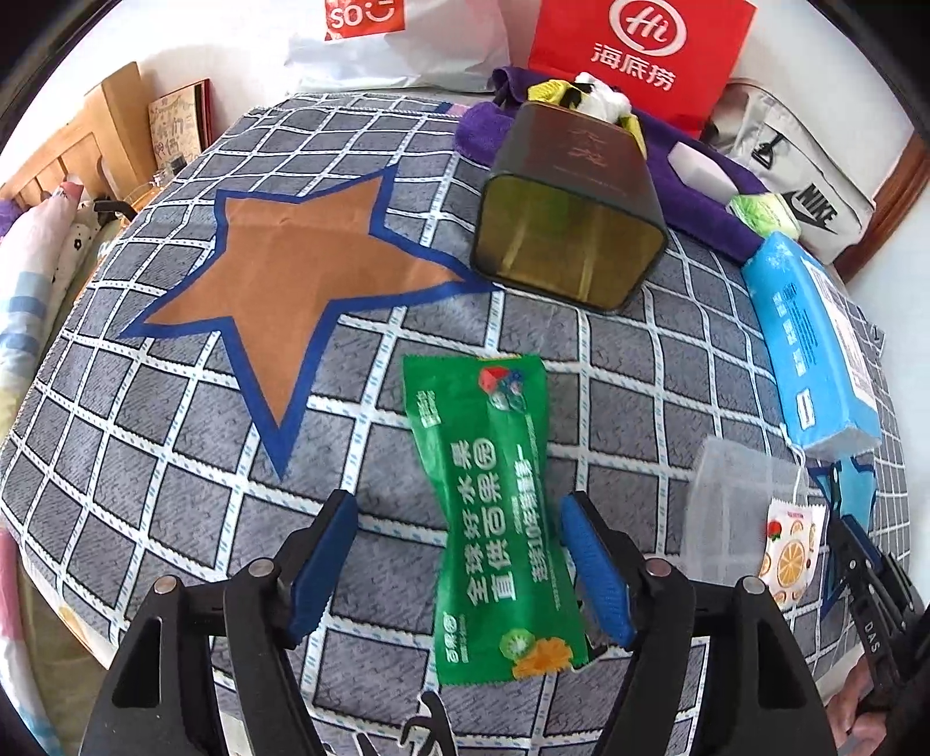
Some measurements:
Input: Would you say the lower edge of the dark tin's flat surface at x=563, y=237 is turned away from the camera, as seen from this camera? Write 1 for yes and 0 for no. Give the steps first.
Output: Normal (right, down, forward): x=-0.25, y=0.86, z=-0.45
Result: 1
